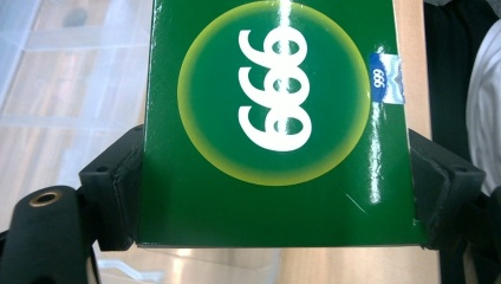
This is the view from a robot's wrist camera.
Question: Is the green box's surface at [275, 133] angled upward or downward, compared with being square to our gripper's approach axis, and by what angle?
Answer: 28 degrees up

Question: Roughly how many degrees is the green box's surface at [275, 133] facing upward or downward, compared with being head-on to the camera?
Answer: 12 degrees up

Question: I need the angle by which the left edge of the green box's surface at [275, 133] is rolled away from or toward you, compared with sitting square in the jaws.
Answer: 0 degrees

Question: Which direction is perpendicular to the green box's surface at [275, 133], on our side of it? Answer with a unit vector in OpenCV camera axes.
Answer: x=0.00, y=-0.17, z=-0.99

